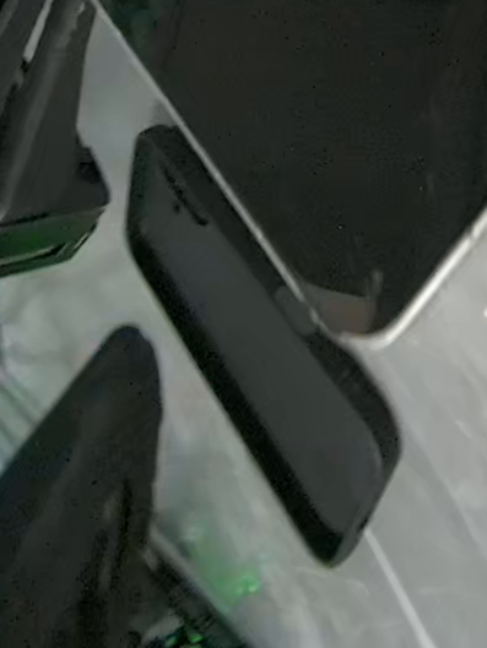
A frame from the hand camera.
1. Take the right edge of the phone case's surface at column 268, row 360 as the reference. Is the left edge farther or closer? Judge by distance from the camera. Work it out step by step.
Normal (right, down, forward): x=-0.80, y=0.46, z=-0.39
Result: Farther.
